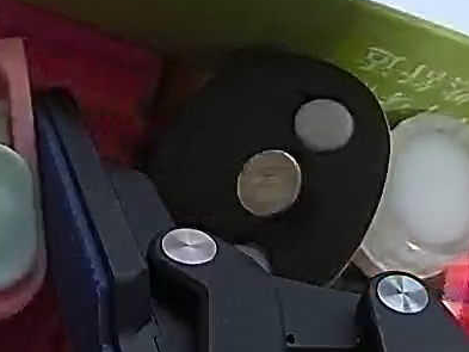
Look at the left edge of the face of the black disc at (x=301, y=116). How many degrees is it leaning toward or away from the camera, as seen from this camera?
7° away from the camera

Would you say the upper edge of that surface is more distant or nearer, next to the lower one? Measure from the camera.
more distant

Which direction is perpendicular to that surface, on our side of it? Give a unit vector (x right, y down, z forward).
(-0.17, -0.36, -0.92)

